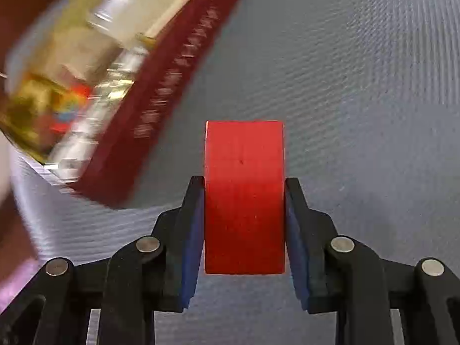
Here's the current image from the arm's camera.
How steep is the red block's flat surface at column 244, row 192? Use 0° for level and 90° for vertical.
21 degrees

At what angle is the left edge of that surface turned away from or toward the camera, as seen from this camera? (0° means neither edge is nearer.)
away from the camera by 4 degrees

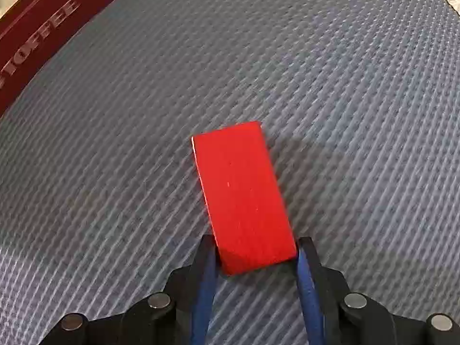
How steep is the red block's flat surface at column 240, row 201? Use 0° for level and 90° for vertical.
4 degrees

